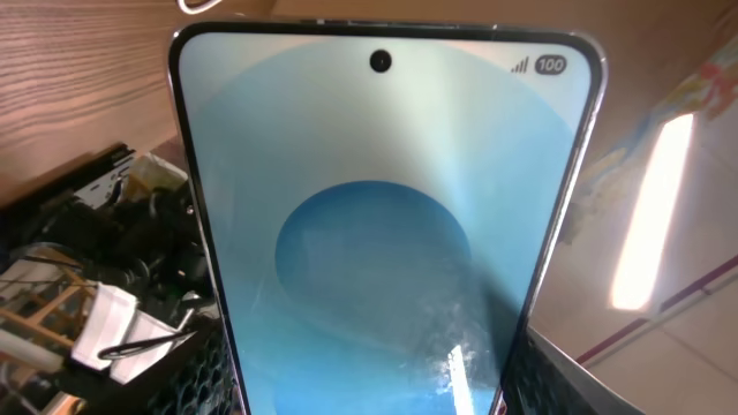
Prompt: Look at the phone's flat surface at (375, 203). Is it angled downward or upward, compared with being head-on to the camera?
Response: downward

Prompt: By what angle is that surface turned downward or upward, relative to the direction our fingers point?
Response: 1° downward

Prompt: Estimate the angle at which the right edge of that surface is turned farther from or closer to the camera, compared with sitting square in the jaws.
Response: 3° closer to the camera

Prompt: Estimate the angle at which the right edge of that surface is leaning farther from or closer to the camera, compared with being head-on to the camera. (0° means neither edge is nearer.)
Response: 3° closer to the camera

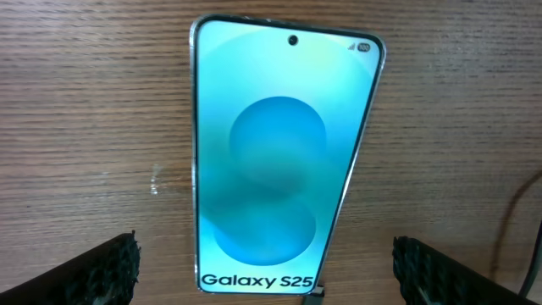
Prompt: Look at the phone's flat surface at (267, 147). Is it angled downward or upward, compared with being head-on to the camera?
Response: downward

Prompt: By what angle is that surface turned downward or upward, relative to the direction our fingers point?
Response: 2° downward

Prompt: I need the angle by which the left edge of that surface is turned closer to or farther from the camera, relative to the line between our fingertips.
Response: 4° closer to the camera

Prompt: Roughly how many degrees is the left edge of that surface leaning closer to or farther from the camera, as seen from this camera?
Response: 3° closer to the camera

